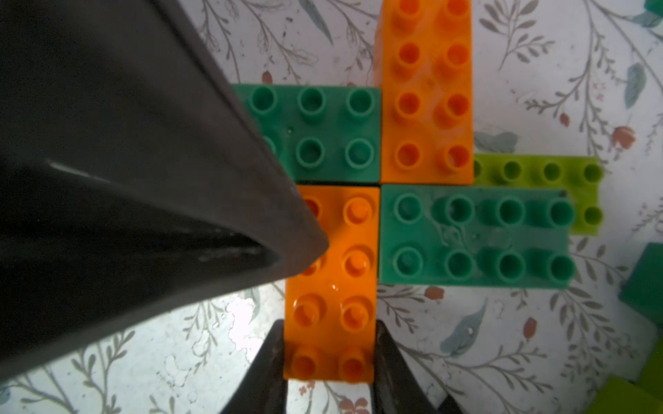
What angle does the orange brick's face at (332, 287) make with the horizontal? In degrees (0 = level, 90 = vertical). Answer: 0°.
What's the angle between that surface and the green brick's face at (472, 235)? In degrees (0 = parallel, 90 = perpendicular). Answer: 4°.
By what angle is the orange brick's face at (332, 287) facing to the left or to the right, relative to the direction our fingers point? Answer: 0°.
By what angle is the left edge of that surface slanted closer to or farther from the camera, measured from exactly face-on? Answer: 0°.
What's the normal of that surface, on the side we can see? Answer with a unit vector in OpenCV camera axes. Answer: (0.00, -0.03, -1.00)
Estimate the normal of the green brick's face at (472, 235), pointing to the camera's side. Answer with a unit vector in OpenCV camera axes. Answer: (-0.01, 0.04, -1.00)
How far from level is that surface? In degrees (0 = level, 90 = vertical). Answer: 4°.
